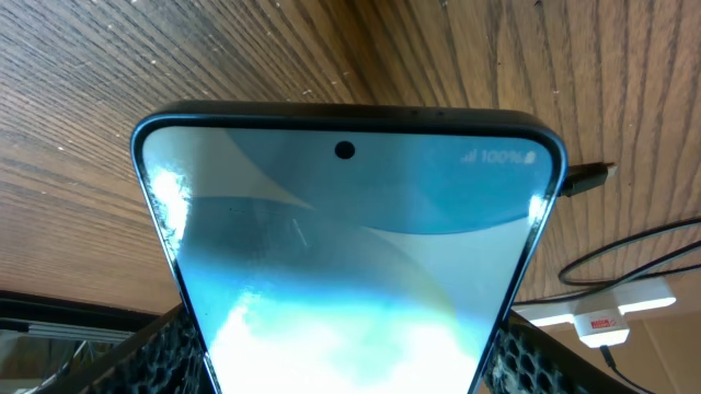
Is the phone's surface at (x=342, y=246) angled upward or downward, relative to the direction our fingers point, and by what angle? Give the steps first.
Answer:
Normal (right, down, forward): (-0.06, 0.51, -0.86)
Fingers: (0.01, -0.44, 0.90)
Result: 5° downward
